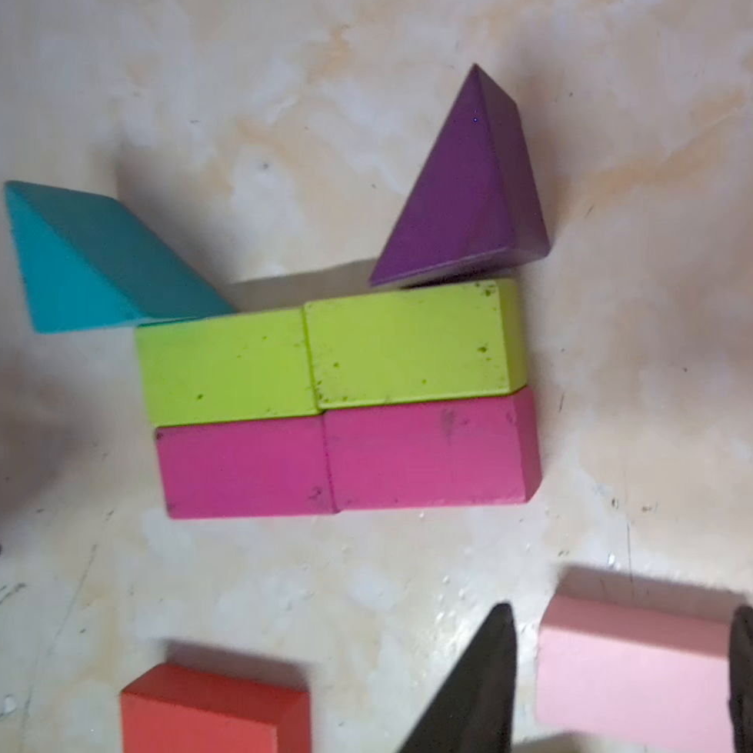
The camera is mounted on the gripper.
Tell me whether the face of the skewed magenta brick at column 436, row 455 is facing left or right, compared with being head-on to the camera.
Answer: Left.
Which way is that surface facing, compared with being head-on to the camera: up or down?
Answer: Down.
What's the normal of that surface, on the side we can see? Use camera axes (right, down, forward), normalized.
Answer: x=-0.55, y=0.15, z=-0.82
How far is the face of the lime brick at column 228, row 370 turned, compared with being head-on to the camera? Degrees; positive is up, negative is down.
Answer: -11
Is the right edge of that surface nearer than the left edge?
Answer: Yes.
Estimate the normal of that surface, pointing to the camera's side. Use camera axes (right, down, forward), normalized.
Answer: x=-0.55, y=0.15, z=-0.82
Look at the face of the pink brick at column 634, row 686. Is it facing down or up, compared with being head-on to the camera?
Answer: Down.
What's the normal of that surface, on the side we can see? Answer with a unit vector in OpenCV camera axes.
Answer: x=-0.55, y=0.16, z=-0.82
